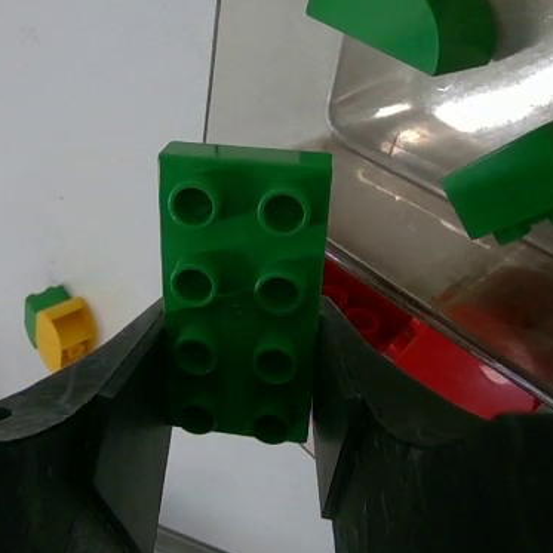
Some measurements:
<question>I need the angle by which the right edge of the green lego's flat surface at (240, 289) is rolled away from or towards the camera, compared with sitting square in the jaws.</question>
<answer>Towards the camera by 2 degrees</answer>
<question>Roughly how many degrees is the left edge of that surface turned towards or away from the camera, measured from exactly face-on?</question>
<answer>Away from the camera by 6 degrees</answer>
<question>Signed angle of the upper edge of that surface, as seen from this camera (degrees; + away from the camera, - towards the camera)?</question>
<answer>-27</answer>
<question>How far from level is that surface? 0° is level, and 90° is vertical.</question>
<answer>43 degrees</answer>
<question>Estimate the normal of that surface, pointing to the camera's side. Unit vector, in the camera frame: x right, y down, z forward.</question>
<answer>[-0.03, 0.43, -0.90]</answer>
